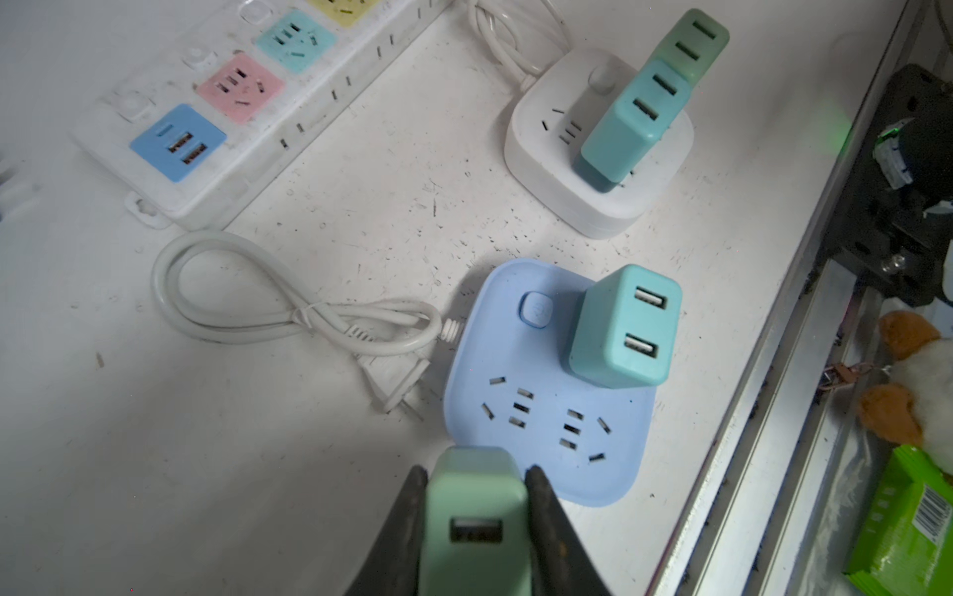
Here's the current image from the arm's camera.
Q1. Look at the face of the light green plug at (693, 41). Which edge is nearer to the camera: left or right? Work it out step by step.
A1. Normal (right, down, forward): [0.09, -0.22, -0.97]
Result: Left.

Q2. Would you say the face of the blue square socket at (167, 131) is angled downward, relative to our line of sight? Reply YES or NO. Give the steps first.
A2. Normal (right, down, forward): [0.12, -0.26, -0.96]
Result: NO

